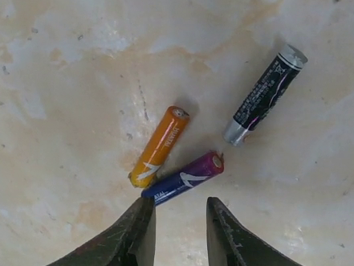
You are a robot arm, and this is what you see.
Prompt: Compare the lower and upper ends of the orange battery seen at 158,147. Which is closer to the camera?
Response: Upper

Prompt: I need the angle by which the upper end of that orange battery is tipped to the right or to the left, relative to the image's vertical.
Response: Right by 31°

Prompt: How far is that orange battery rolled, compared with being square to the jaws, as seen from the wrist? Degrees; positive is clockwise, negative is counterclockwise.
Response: 28

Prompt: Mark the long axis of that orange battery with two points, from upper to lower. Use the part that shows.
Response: 182,108 and 135,186

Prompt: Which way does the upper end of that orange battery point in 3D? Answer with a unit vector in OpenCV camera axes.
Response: (0.46, -0.74, -0.49)

